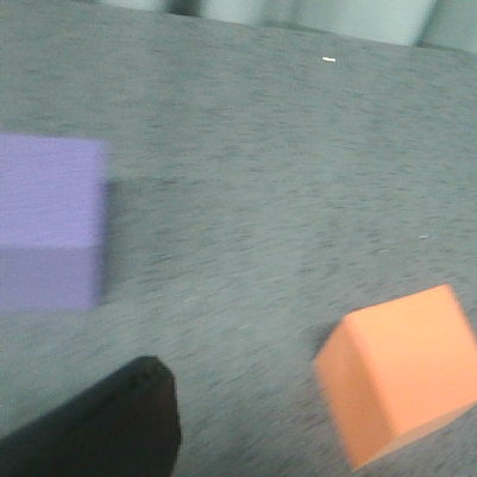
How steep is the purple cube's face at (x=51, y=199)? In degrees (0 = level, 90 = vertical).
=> 1°
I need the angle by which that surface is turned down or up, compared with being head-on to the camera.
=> 37° up
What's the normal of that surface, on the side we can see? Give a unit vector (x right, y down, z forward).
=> [0.15, -0.56, -0.82]
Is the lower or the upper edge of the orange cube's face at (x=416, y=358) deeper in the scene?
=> Upper
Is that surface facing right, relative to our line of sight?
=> Yes
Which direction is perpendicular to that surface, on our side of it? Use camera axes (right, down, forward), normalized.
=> [0.16, -0.52, -0.84]
